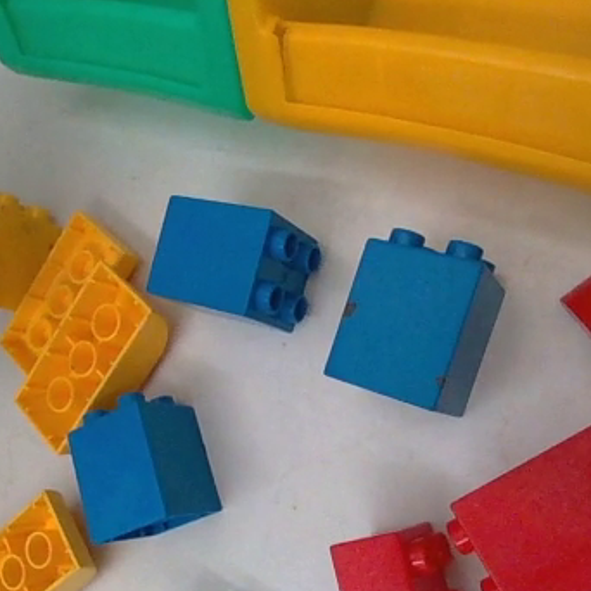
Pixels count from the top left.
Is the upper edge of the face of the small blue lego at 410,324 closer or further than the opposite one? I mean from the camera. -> further
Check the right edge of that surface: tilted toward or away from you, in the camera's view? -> toward
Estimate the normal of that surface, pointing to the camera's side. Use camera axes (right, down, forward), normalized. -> [-0.43, -0.21, -0.88]
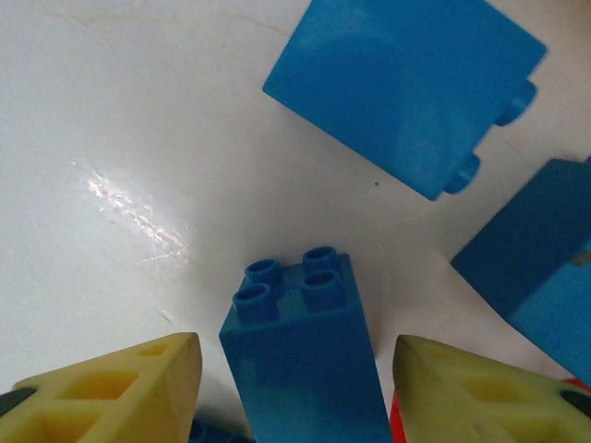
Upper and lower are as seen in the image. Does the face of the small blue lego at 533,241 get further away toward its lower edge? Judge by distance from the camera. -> nope
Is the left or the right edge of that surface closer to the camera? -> right
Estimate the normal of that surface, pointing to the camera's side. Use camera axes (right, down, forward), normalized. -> [-0.80, -0.59, -0.13]
